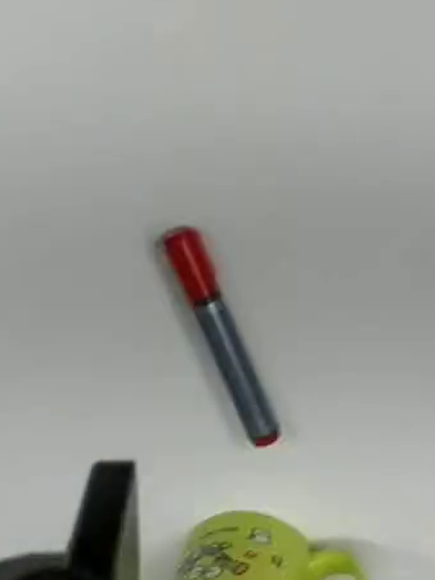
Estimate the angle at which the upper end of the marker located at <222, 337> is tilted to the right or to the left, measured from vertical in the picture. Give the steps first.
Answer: Ends: upper <173, 228>; lower <269, 445>
Result: Left by 24 degrees
